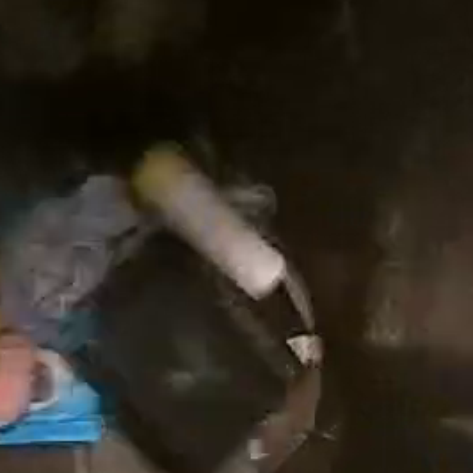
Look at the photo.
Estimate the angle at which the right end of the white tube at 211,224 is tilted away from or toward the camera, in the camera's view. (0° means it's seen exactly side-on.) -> 10° away
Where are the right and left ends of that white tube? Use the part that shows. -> 283,289 and 139,159
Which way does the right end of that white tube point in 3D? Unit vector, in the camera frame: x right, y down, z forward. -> x=0.73, y=0.66, z=0.19
